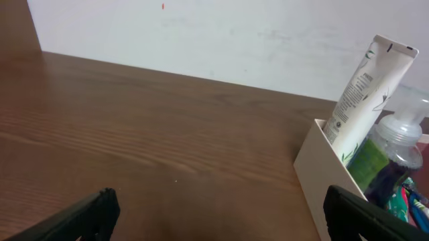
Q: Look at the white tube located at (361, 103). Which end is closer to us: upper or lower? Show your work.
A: Ends: lower (331, 159); upper (396, 38)
Axis, upper to lower (right, down, forward): [-0.21, 0.88, 0.42]
Result: upper
